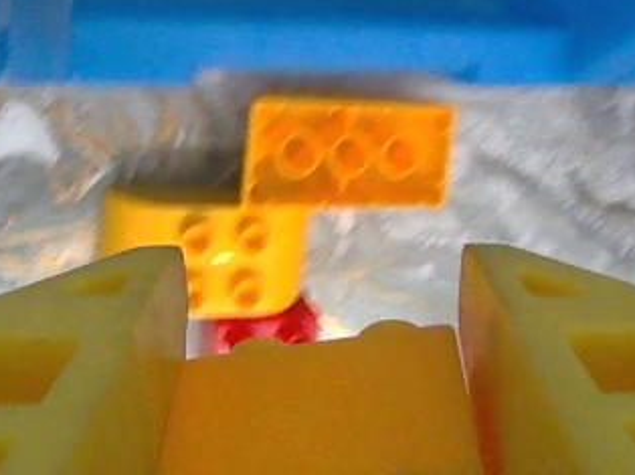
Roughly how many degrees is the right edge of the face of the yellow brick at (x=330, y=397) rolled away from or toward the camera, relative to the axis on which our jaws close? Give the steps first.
Normal (right, down, forward): (-0.34, -0.73, -0.60)
Line between the fingertips: (1.00, 0.00, -0.01)
Result: 20 deg toward
